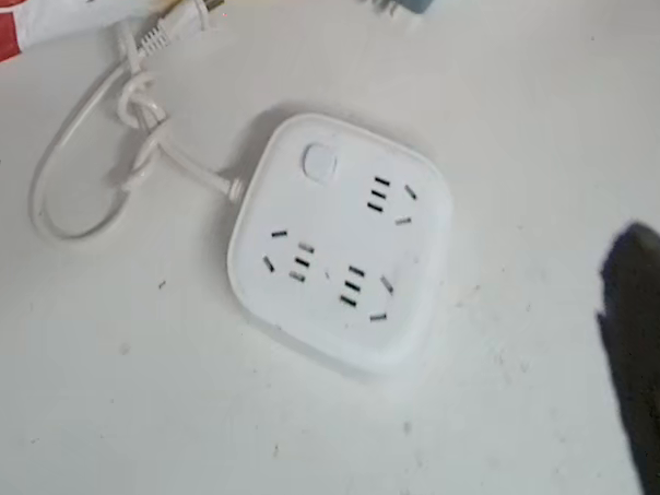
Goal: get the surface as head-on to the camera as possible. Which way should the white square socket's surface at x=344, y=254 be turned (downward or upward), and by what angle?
Turn it downward by 18°
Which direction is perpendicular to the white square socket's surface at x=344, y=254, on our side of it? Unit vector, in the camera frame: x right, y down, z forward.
(0.00, -0.31, -0.95)
